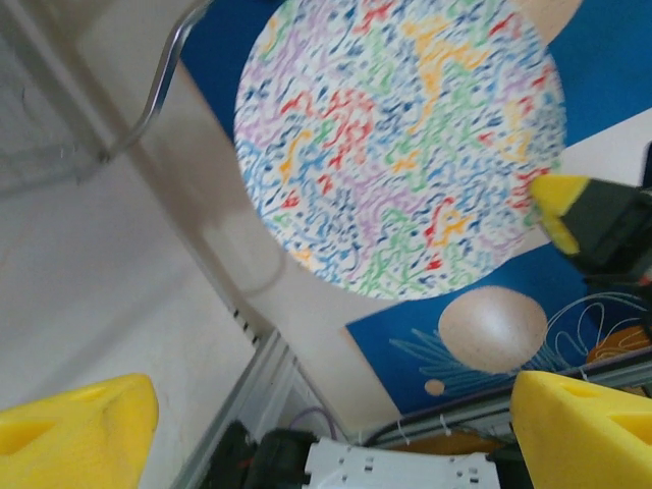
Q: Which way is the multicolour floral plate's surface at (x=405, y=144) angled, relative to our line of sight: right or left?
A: right
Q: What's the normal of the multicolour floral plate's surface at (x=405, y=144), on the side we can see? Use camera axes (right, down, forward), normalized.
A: [0.16, 0.11, -0.98]
